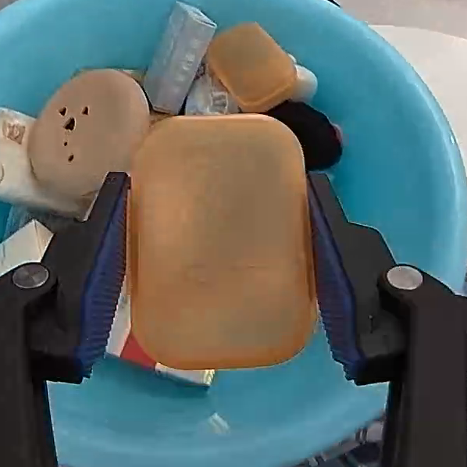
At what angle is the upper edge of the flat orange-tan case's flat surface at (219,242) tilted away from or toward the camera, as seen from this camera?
away from the camera by 5 degrees

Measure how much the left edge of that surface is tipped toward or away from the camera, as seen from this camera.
toward the camera by 4 degrees

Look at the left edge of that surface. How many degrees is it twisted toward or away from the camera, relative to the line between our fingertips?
toward the camera by 3 degrees

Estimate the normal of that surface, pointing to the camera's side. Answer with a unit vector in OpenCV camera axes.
x=0.10, y=-0.11, z=-0.99

